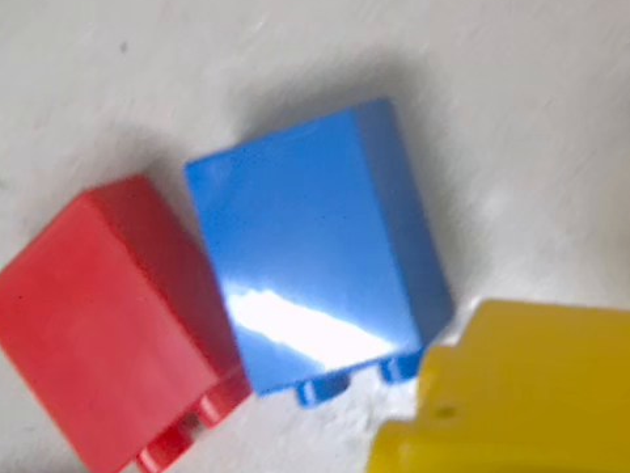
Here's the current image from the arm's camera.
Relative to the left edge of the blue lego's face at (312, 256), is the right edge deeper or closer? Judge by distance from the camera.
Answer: closer
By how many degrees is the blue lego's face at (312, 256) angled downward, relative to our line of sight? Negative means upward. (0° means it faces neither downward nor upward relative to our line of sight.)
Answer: 18
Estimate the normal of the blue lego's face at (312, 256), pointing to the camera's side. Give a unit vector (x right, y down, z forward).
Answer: (-0.45, 0.26, -0.85)
